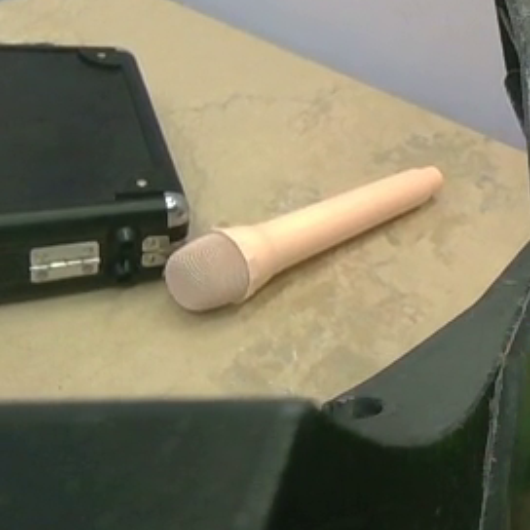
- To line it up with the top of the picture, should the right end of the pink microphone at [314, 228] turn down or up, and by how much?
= turn it down by 23 degrees
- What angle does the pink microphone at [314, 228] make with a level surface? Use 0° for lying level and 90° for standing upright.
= 6 degrees
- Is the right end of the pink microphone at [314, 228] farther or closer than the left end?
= farther
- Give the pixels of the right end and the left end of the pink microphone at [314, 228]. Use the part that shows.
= [441, 175] and [169, 290]
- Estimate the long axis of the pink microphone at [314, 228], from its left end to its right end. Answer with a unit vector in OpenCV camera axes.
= x=0.72, y=-0.33, z=0.60
